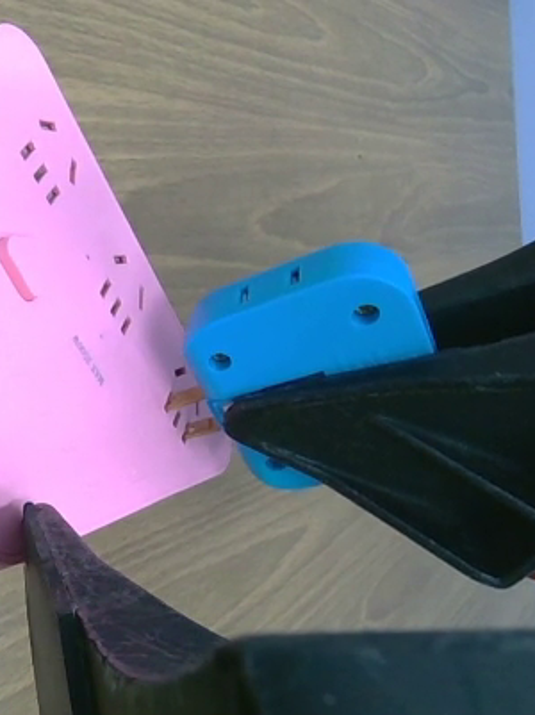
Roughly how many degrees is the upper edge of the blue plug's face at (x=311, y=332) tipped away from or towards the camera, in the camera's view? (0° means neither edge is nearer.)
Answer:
towards by 34 deg
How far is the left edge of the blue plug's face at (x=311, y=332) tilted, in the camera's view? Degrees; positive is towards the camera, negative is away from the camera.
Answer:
3
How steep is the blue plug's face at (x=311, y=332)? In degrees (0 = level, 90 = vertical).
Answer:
70 deg
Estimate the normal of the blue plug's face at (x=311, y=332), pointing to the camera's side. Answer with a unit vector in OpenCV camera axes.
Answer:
[0.00, 0.58, -0.81]
